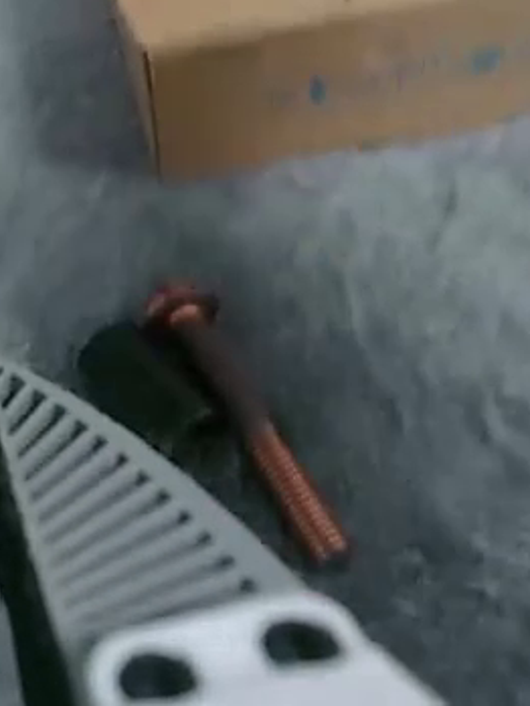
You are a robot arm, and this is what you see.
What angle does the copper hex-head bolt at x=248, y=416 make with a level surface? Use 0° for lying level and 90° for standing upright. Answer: 11°
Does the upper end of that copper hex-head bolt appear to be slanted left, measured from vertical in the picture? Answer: yes
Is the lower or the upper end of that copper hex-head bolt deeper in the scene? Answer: upper
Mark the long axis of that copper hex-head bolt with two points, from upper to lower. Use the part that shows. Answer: x=168, y=285 and x=337, y=562
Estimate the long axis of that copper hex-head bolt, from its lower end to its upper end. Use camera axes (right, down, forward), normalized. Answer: [-0.49, -0.80, 0.35]
